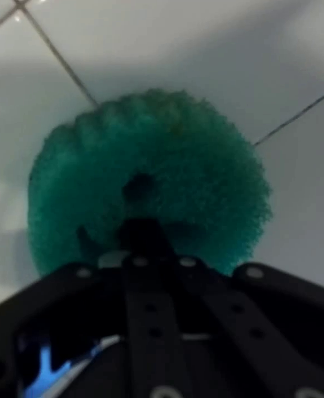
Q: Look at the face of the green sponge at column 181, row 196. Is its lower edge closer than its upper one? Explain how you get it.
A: Normal (right, down, forward): x=0.24, y=0.41, z=-0.88
Result: No
